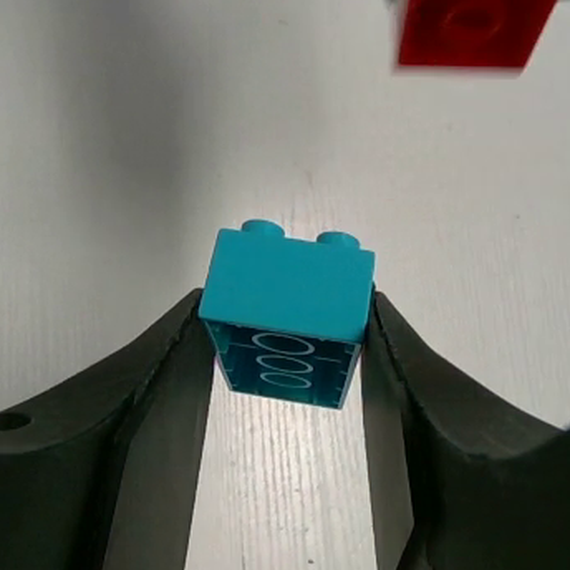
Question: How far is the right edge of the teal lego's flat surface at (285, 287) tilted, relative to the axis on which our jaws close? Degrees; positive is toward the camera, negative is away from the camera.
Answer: -3

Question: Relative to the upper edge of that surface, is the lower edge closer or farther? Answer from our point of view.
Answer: closer

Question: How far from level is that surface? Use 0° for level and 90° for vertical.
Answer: 13°

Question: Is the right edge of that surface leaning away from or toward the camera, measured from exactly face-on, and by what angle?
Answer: 0°

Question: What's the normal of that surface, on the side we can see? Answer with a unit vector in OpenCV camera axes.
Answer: [0.01, -0.29, -0.96]

